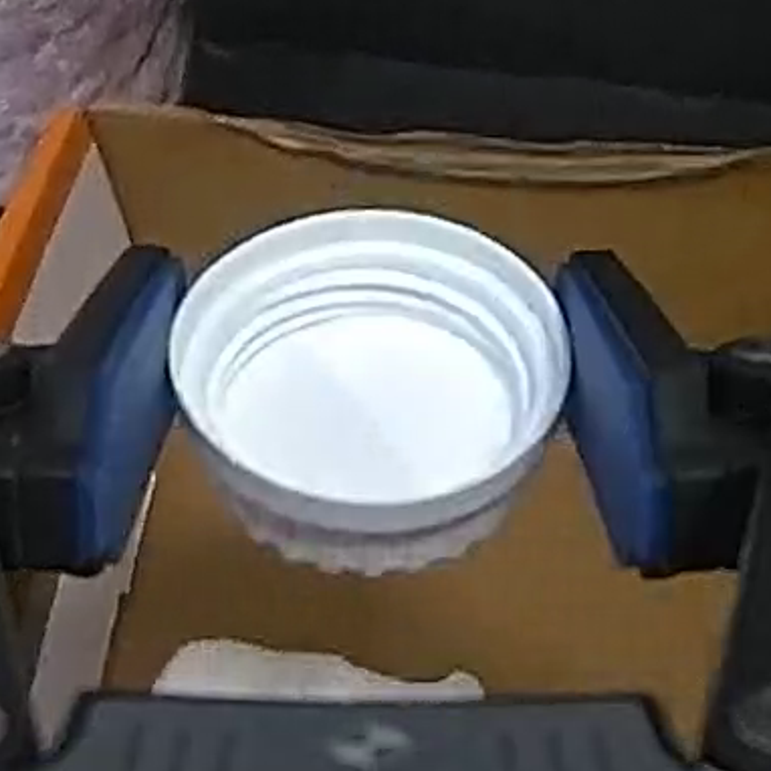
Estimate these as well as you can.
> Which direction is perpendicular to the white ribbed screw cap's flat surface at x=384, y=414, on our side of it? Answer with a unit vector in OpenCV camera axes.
(0.04, -0.51, -0.86)
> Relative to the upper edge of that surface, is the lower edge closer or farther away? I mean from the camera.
Closer.
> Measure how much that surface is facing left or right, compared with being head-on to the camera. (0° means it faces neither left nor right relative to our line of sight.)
2° right.
